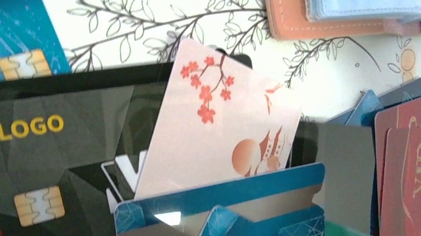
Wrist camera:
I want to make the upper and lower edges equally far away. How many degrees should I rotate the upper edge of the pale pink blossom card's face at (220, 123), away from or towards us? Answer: turn it towards us by 1°
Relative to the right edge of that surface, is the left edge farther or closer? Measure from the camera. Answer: closer
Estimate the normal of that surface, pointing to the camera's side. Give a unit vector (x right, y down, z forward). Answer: (0.51, -0.04, -0.86)
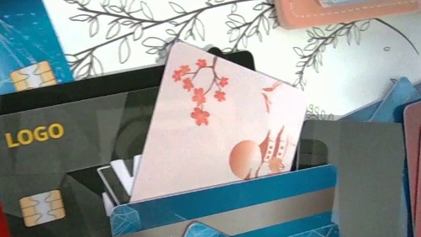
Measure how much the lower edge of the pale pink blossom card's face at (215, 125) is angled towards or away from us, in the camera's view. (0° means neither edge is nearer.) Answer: away by 2°
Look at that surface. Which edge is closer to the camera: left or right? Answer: left
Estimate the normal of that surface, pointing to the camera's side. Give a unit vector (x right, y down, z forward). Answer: (0.47, 0.01, -0.88)
